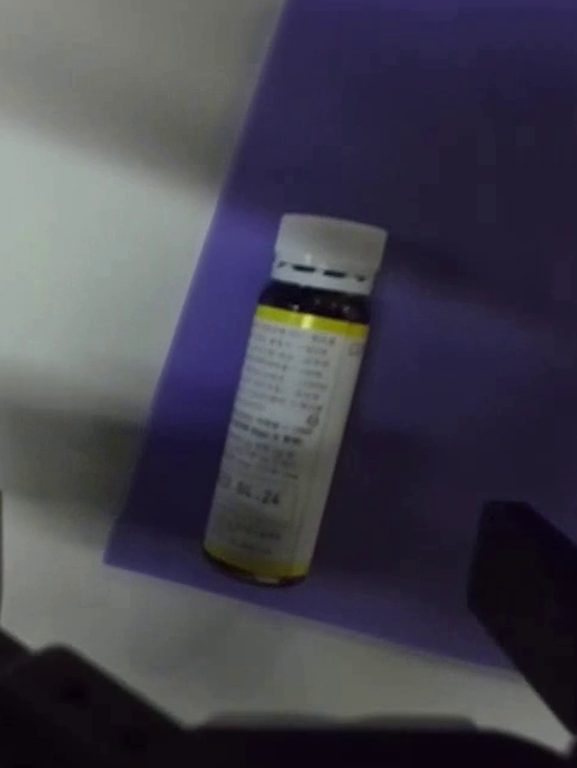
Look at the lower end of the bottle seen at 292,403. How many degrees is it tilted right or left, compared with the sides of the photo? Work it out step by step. Ends: lower 253,581; upper 333,218
Result: left by 13°
